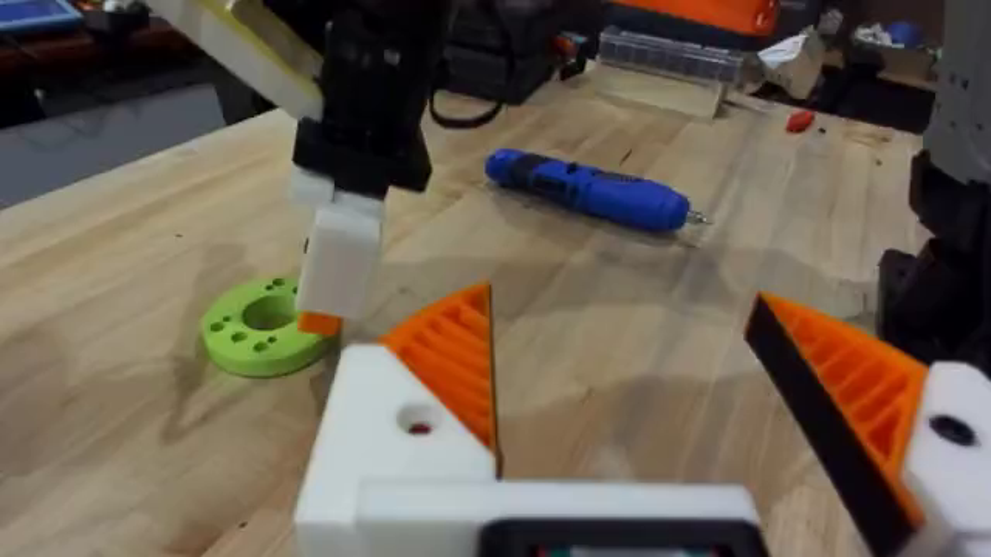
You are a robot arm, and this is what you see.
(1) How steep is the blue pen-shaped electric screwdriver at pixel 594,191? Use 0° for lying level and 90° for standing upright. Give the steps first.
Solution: Ends: left 486,161; right 708,223
Axis, right to left (right, down, forward): x=-0.88, y=-0.32, z=0.35
Up: x=0.07, y=-0.79, z=-0.60
Result: 1 deg.
